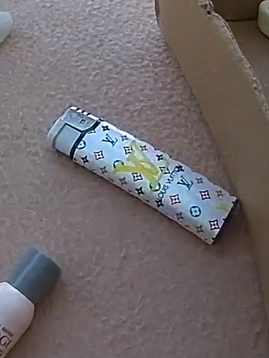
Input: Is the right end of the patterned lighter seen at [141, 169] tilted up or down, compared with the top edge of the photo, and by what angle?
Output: down by 31 degrees
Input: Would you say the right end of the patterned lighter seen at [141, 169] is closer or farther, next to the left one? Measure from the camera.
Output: closer
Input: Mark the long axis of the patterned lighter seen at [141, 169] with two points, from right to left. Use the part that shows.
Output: [223, 224] and [53, 121]
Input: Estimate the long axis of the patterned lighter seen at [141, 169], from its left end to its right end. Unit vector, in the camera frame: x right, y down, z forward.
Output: x=0.84, y=0.49, z=-0.24
